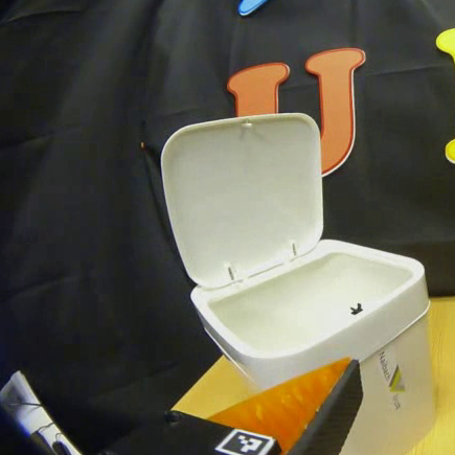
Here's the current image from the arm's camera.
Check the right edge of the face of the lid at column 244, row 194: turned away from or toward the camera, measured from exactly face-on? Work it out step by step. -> Normal (right, down, forward): (0.43, 0.24, -0.87)
Result: Away from the camera
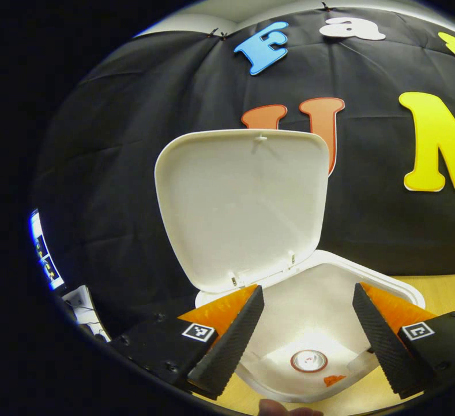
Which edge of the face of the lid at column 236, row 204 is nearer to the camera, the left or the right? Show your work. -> Normal (right, down, forward): (0.34, 0.28, -0.90)
Result: The left edge
